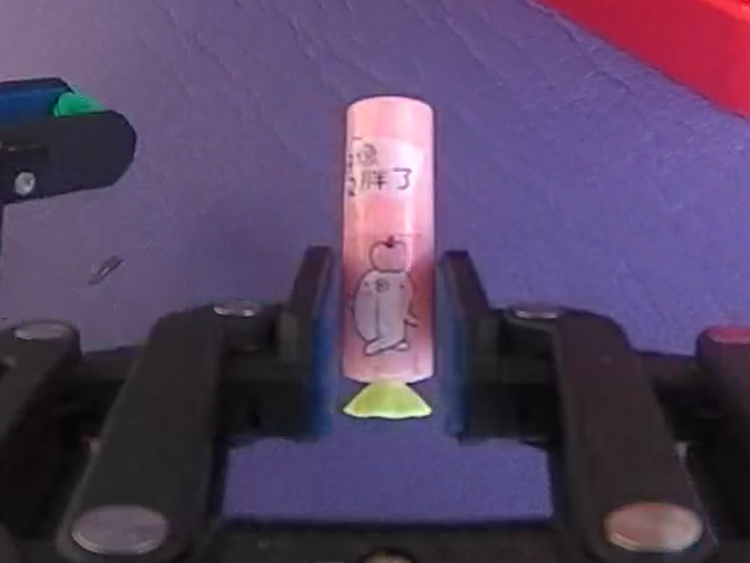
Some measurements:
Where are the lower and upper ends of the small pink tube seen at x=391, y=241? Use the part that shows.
x=389, y=385 and x=393, y=97

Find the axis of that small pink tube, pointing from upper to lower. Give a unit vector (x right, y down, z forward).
x=-0.02, y=0.95, z=-0.32

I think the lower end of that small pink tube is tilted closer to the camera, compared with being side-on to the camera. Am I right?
Yes.

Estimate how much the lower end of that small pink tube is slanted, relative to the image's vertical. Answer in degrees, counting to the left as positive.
1

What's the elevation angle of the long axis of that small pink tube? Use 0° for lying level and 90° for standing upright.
9 deg.

